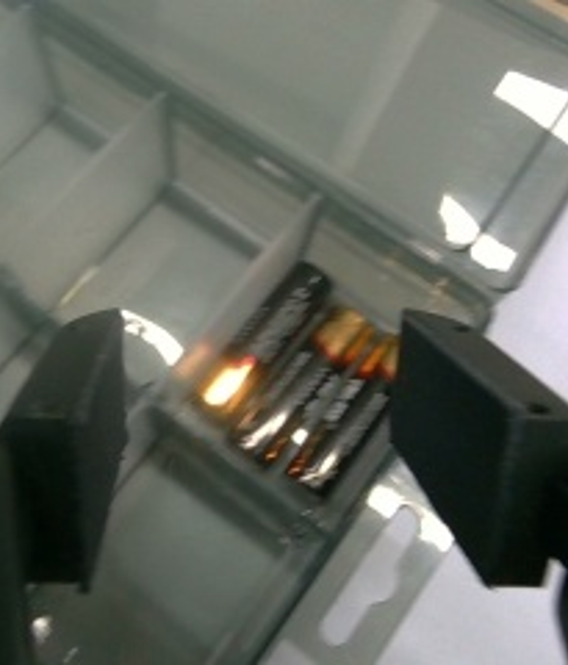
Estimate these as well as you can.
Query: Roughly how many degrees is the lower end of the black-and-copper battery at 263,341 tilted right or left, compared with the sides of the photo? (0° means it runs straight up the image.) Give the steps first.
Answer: Ends: lower 207,410; upper 318,270
Result: 38° left
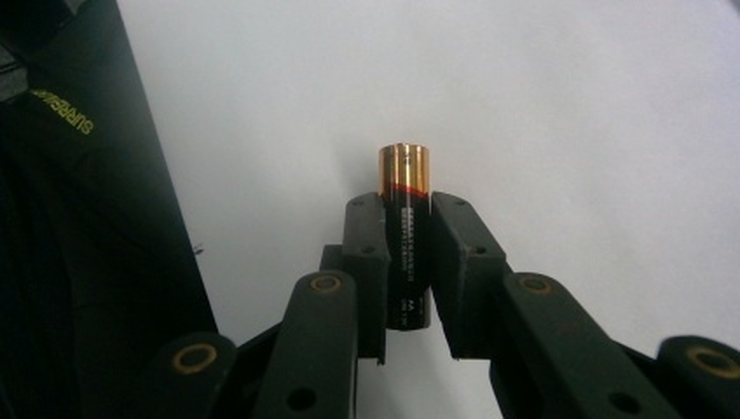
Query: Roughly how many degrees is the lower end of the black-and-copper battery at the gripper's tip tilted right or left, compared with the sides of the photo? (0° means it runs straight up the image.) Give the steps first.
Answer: Ends: lower 409,329; upper 403,143
Result: 2° right
